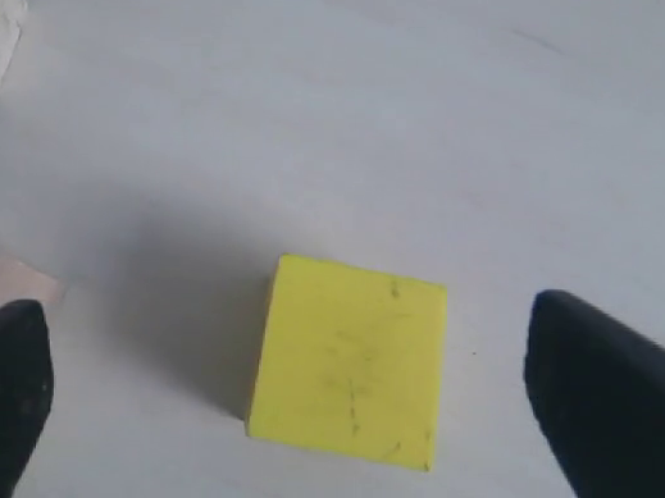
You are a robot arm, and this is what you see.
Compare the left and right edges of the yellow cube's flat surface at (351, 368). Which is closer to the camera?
The left edge
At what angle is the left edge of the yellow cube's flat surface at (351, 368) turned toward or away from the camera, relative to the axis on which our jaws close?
2 deg toward the camera
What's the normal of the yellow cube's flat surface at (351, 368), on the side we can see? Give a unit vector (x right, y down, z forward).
[0.14, -0.20, -0.97]
